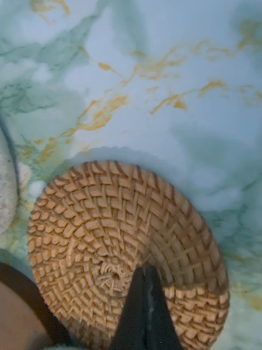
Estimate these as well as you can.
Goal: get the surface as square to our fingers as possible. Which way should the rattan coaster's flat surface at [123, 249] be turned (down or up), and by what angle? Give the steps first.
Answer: Normal (right, down, forward): [-0.30, 0.24, -0.92]
Fingers: [0.03, -0.50, 0.87]
Result: Turn it down by 15 deg
